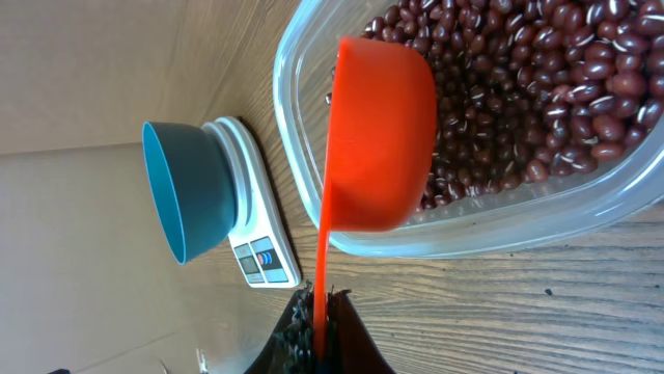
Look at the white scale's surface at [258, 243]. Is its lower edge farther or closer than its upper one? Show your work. Normal (right, down, forward): [-0.76, 0.28, -0.59]
Result: farther
